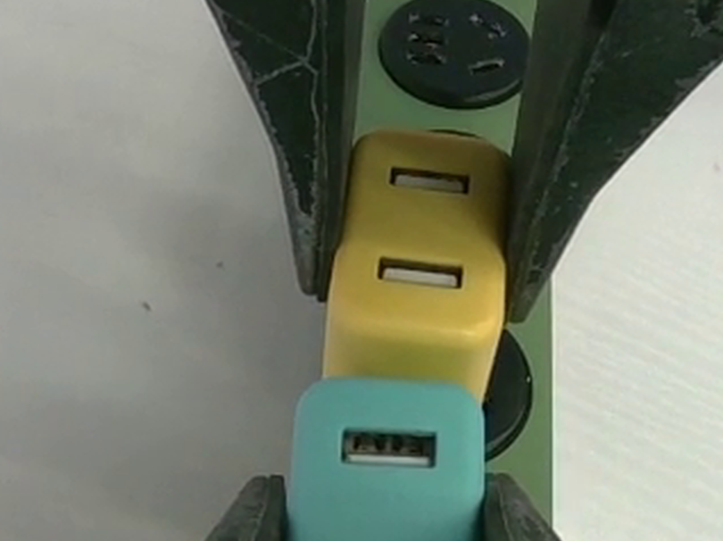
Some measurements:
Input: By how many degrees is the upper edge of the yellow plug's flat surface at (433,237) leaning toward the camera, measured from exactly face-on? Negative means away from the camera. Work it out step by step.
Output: Normal (right, down, forward): (0.07, -0.51, -0.85)
Result: -33
